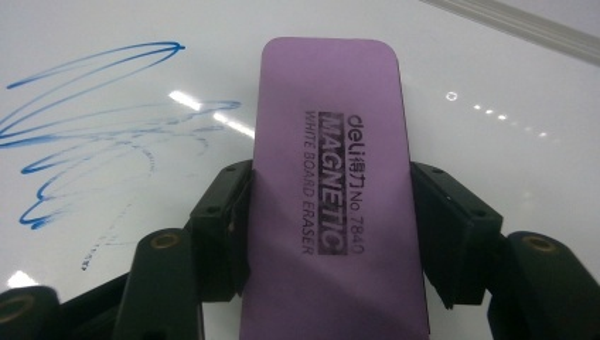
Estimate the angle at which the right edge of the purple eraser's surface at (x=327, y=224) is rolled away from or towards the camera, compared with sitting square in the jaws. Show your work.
Normal (right, down, forward): (-0.01, -0.26, -0.97)
Line between the fingertips: (1.00, 0.01, 0.01)
Result: 1° towards
